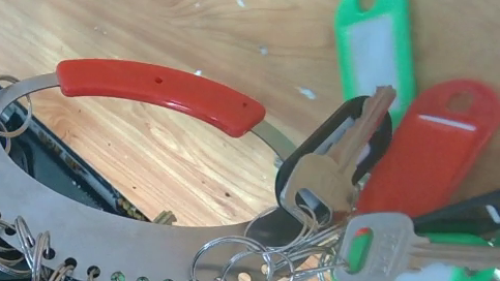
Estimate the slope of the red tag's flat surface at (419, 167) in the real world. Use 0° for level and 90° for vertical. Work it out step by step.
Normal (right, down, forward): (-0.17, -0.22, -0.96)
Up: (-0.66, 0.31, -0.69)
Result: 46 deg
